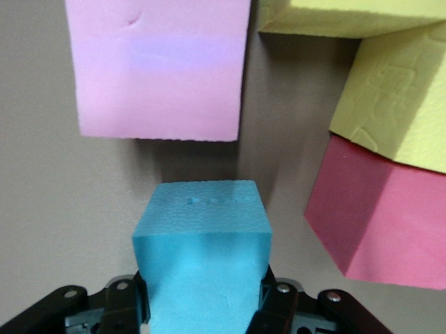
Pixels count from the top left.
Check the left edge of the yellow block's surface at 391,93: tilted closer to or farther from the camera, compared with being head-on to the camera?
farther from the camera
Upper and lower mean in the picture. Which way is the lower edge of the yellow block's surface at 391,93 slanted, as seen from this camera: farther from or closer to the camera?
closer to the camera
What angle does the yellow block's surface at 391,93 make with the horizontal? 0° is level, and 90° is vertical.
89°
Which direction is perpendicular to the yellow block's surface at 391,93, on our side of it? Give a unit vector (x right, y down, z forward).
[-0.97, -0.18, -0.15]
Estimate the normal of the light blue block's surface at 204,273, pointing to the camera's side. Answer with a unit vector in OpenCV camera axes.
[0.03, 0.33, -0.94]
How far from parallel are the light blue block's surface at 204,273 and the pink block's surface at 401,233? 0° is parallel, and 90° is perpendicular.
1°
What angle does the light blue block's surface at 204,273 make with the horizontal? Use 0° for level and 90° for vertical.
3°
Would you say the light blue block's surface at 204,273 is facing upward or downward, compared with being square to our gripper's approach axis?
downward
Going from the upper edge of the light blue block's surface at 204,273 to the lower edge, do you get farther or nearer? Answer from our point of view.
farther
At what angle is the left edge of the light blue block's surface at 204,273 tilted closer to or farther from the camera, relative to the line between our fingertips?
2° closer to the camera
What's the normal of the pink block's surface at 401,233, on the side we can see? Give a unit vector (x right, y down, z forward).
[0.02, 0.34, -0.94]
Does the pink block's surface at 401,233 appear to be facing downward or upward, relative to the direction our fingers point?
downward
